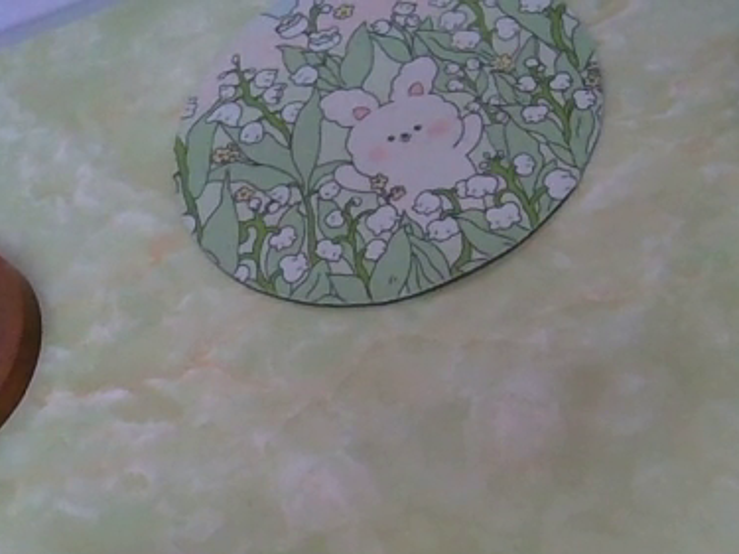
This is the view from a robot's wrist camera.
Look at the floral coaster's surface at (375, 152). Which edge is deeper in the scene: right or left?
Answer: left
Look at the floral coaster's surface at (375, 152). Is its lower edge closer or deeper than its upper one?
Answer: closer
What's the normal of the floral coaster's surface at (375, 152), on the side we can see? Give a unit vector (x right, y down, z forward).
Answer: [-0.24, -0.56, -0.80]
